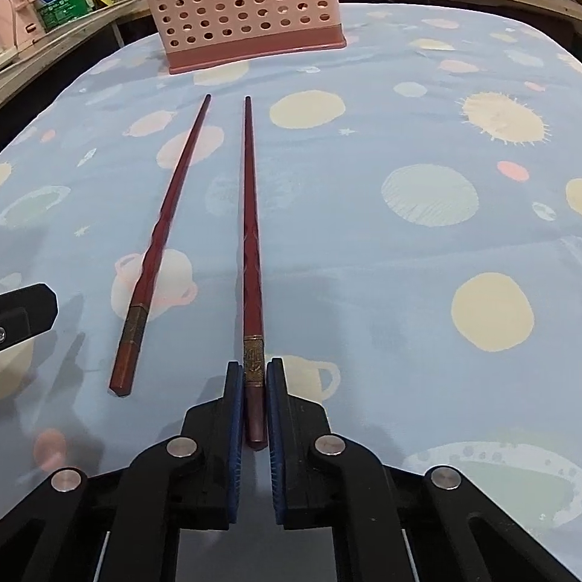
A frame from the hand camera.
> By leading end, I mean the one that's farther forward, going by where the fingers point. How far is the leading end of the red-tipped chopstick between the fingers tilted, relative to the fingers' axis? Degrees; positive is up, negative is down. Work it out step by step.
Ends: upper x=247, y=96; lower x=256, y=450
Axis, lower to upper (right, down, forward): (-0.08, -0.79, 0.61)
Fingers: (-0.09, -0.28, 0.96)
Result: 36
